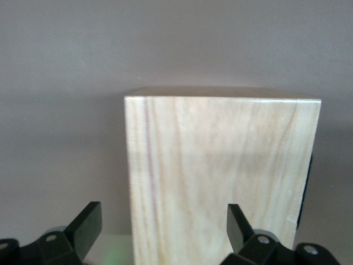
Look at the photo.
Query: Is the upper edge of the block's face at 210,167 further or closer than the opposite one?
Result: Closer.
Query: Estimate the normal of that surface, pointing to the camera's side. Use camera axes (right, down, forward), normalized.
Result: [-0.03, 0.27, -0.96]
